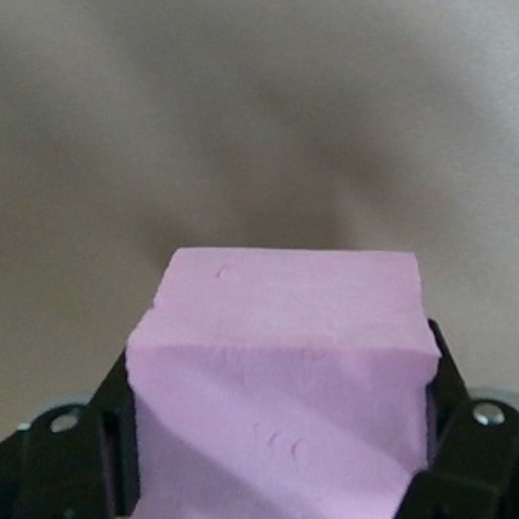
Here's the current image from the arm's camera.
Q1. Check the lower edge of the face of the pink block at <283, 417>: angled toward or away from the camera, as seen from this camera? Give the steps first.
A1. Normal (right, down, forward): (-0.08, 0.32, -0.94)
Result: away from the camera

